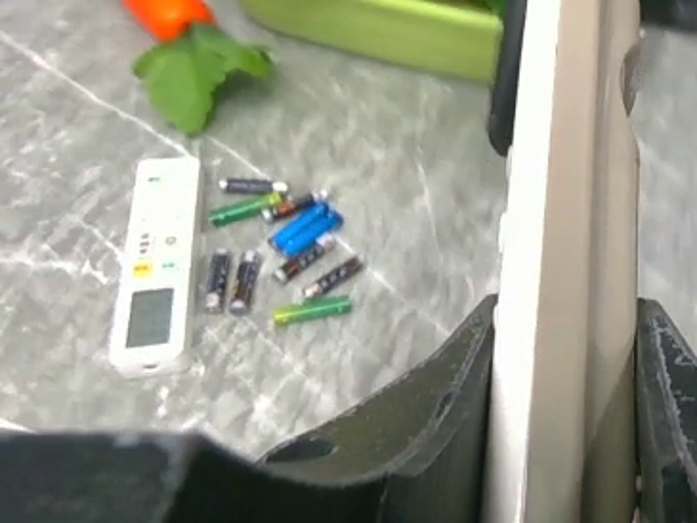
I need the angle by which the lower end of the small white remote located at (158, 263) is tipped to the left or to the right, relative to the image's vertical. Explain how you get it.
Ends: lower (145, 375); upper (172, 154)
Result: left by 7 degrees

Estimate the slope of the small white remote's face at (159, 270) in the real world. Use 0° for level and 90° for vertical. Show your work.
Normal (right, down, forward): (-0.09, -0.59, -0.80)
Up: (-0.10, -0.60, -0.79)
Result: 1 degree

